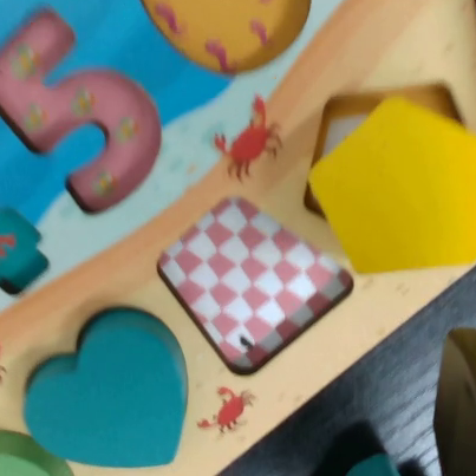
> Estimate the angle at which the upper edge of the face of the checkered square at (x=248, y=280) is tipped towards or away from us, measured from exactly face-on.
Towards us by 20°.
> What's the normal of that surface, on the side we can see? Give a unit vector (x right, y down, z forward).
[0.05, 0.28, -0.96]
